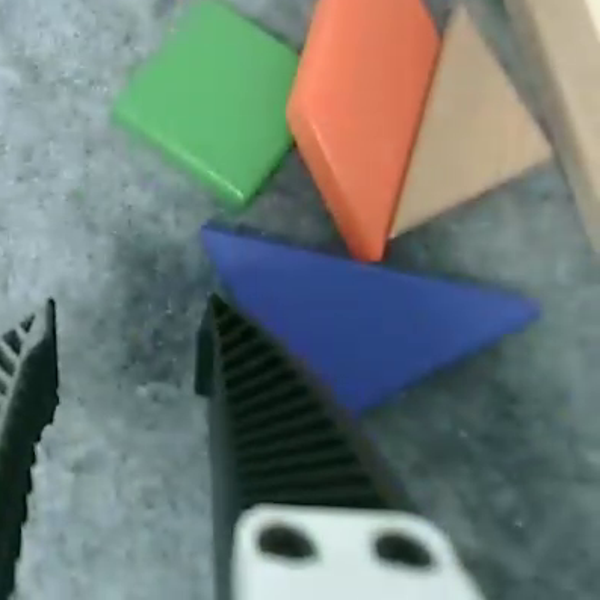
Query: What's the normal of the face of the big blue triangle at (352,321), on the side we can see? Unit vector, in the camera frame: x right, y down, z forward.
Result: [0.01, -0.04, -1.00]
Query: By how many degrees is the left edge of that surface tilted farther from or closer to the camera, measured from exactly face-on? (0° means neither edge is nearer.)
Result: Closer to the camera by 4°.
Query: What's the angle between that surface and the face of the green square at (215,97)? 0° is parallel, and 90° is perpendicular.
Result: 6°.
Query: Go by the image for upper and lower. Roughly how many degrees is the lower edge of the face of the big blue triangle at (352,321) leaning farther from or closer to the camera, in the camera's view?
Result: Closer to the camera by 1°.
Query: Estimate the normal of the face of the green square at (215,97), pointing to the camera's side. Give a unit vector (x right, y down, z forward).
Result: [0.11, -0.09, -0.99]
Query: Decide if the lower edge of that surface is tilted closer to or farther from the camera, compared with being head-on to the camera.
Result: Closer to the camera.
